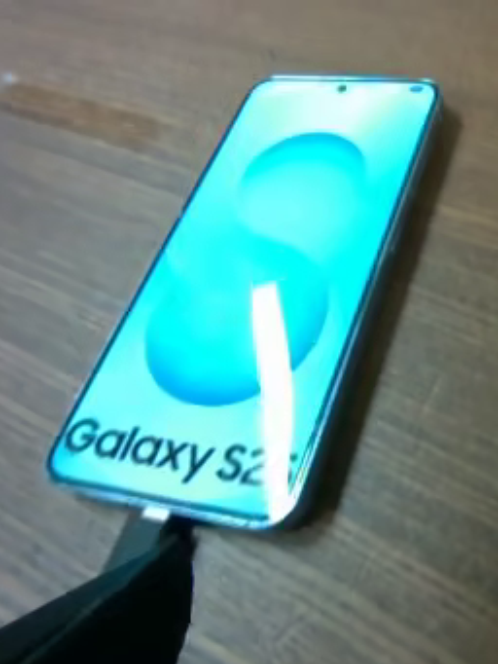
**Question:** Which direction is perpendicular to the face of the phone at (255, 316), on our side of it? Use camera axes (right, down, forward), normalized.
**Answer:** (-0.43, -0.51, -0.74)

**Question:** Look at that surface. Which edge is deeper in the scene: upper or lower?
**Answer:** Upper.

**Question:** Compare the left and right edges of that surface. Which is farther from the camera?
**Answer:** Left.

